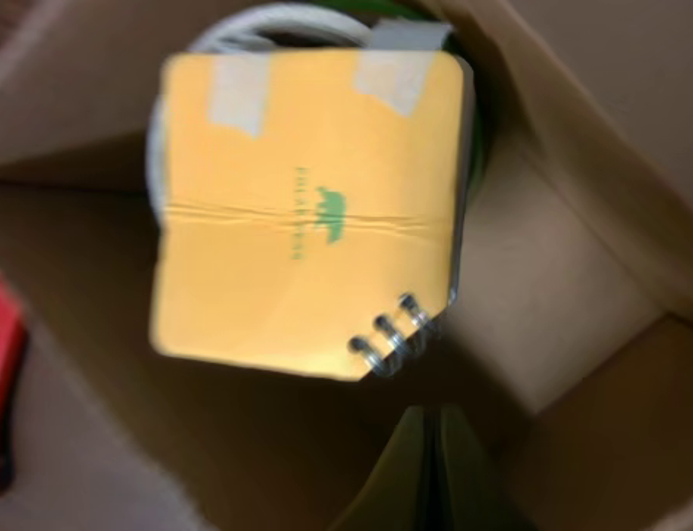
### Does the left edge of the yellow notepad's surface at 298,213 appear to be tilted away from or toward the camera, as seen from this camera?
Away

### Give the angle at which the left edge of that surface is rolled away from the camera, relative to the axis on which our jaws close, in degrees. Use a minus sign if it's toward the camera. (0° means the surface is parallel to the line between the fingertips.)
8

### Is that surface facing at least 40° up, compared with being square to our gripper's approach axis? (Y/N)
N

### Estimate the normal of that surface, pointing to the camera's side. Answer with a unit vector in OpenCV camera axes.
[-0.33, 0.05, -0.94]

